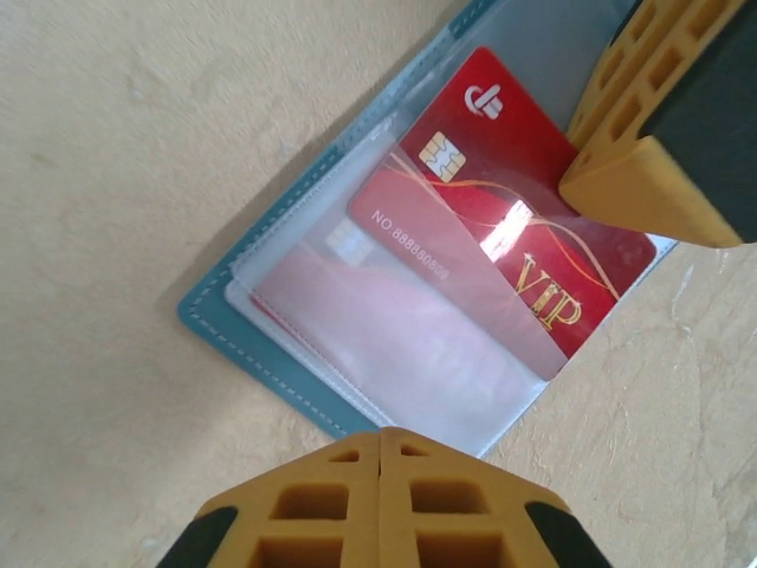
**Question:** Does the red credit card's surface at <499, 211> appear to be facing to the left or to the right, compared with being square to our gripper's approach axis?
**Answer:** Right.

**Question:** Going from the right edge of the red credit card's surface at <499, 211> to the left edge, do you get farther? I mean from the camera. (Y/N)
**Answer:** N

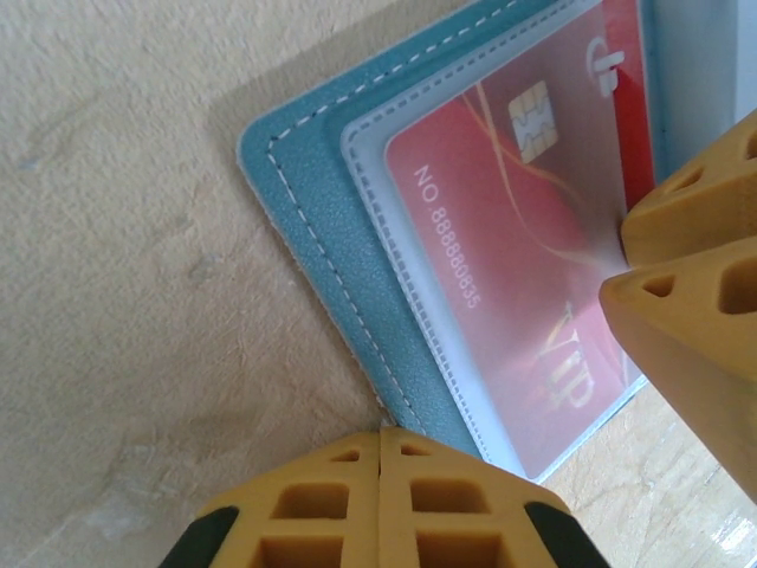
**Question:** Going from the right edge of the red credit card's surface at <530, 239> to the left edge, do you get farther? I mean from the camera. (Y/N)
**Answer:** N

